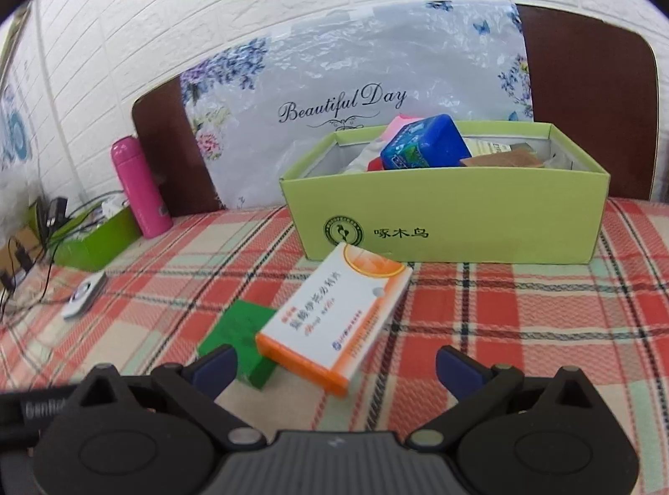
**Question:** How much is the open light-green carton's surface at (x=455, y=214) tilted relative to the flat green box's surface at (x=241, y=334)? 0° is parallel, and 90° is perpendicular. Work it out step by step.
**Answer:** Normal (right, down, forward): x=-0.29, y=0.60, z=-0.74
Other normal: x=-0.23, y=-0.80, z=-0.55
Result: 90°.

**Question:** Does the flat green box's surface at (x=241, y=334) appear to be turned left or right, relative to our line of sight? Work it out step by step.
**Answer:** Normal (right, down, forward): x=-0.23, y=-0.80, z=-0.55
Result: Left.

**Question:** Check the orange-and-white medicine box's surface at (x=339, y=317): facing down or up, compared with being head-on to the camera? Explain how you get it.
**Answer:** Normal (right, down, forward): x=0.04, y=-0.77, z=-0.64
Result: Up.

